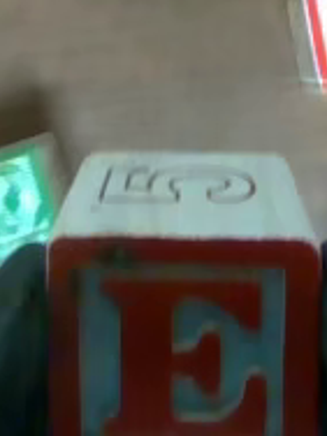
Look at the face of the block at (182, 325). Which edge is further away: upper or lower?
the lower edge
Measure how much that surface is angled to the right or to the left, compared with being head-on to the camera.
to the left by 2 deg
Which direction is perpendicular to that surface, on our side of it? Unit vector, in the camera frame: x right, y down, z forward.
x=-0.06, y=0.26, z=-0.96
